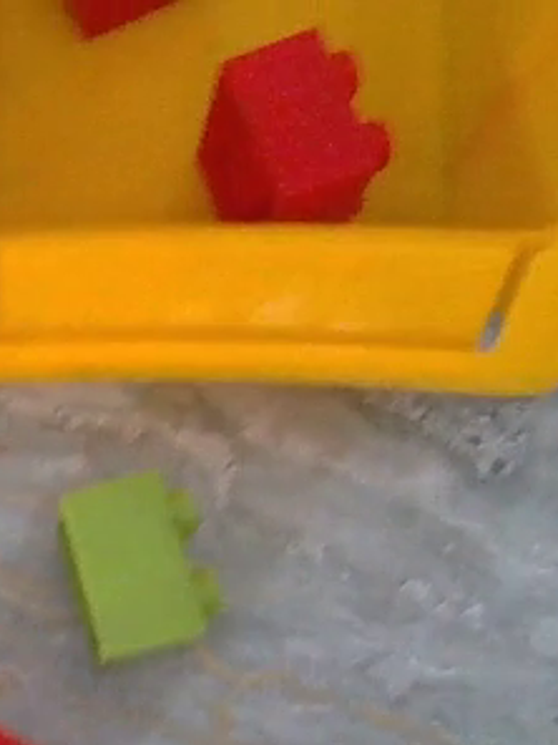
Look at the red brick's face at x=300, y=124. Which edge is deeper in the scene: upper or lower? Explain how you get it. Normal (right, down, forward): [0.21, -0.36, -0.91]
Result: the upper edge
